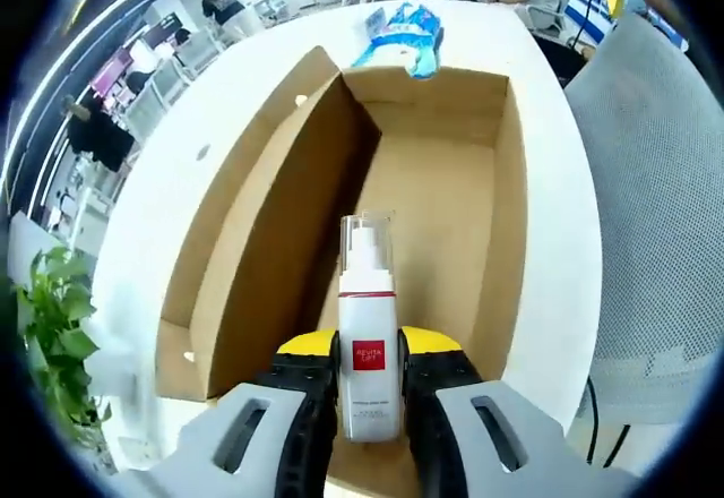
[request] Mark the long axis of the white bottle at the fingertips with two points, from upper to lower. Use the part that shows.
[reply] (362,214) and (375,441)
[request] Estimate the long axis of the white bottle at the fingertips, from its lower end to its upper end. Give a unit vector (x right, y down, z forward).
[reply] (-0.04, -0.95, 0.30)
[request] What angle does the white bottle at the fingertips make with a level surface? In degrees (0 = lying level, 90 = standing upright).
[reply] 1 deg
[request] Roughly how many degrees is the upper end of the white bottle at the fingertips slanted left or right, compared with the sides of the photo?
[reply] 3 deg left
